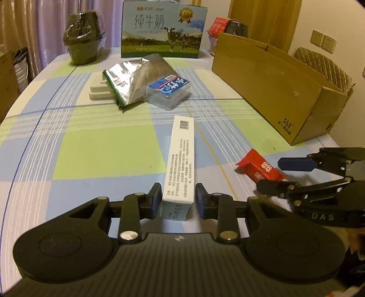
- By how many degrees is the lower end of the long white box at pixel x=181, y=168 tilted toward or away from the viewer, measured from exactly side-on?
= 44 deg toward.
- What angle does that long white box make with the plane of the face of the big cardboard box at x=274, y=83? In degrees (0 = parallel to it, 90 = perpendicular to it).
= 23 deg.
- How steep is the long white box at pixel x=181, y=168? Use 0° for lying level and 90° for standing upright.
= 2 deg.
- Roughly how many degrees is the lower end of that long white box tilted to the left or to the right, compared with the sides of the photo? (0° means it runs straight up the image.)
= 3 deg left.
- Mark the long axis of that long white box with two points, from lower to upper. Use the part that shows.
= x=177, y=220 and x=183, y=115
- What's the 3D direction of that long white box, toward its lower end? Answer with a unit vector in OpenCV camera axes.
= (-0.04, 0.69, -0.72)
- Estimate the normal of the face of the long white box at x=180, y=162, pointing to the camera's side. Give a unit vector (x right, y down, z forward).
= (0.13, -0.73, -0.67)
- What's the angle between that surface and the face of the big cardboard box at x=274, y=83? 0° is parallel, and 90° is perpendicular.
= 87 deg.
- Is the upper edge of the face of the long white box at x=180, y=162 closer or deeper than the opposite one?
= Deeper.
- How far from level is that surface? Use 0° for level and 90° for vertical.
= 4 deg.
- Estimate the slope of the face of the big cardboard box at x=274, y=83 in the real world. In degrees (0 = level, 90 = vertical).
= 88 deg.
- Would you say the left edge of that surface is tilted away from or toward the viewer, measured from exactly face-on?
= Away.
